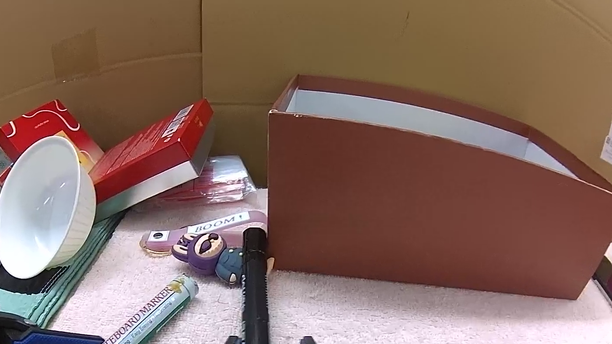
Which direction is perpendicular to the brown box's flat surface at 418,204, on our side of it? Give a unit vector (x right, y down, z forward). (-0.05, 0.44, -0.90)
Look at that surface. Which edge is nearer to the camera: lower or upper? upper
